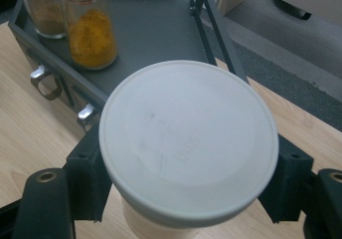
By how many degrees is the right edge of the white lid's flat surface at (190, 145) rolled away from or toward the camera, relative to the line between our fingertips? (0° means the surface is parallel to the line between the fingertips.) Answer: Away from the camera by 2°
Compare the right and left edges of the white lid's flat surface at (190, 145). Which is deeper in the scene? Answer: The right edge
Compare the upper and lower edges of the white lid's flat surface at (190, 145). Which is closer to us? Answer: The lower edge
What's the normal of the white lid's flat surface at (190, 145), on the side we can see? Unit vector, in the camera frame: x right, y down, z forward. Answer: [0.09, -0.52, -0.85]
